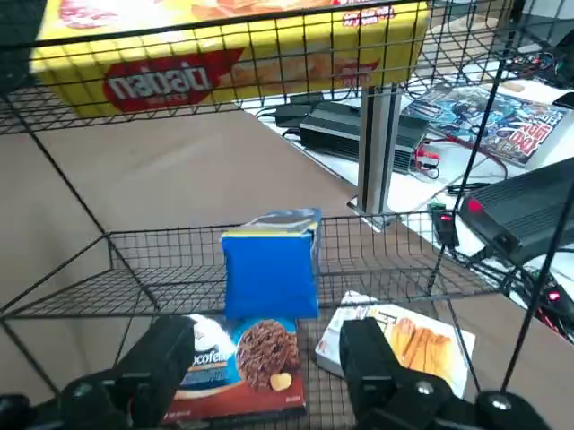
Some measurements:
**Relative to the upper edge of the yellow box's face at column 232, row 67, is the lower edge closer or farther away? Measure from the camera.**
farther away

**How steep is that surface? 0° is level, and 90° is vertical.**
77°

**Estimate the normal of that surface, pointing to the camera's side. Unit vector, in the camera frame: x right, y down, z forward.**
[0.02, 0.85, -0.53]

